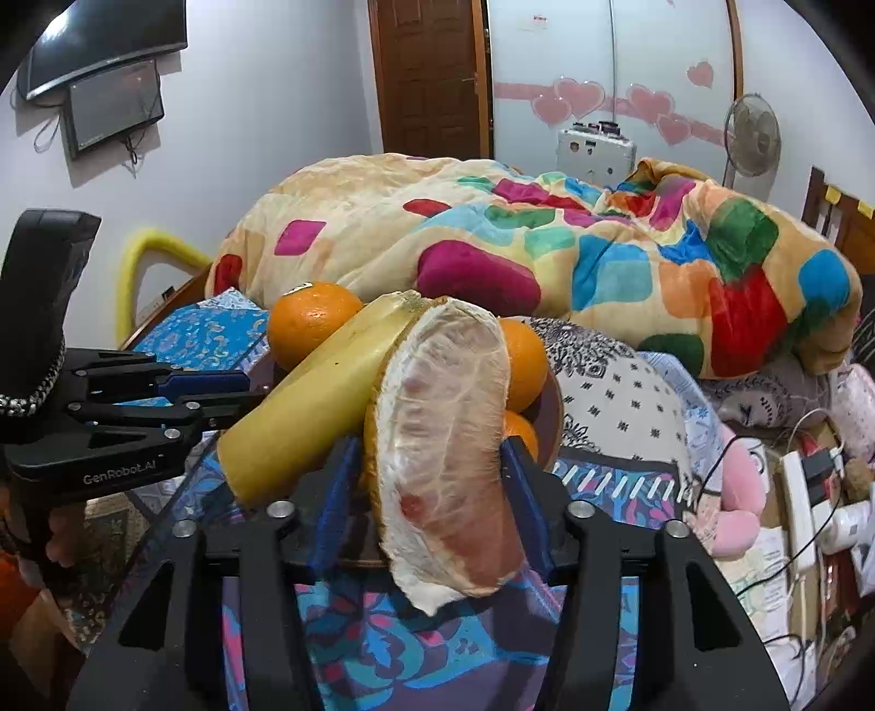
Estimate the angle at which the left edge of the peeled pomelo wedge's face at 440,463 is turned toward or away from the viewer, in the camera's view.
toward by 20 degrees
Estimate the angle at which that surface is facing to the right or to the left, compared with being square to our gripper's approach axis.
right by 21 degrees
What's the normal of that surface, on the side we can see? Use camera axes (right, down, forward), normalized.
x=0.34, y=-0.30, z=-0.89
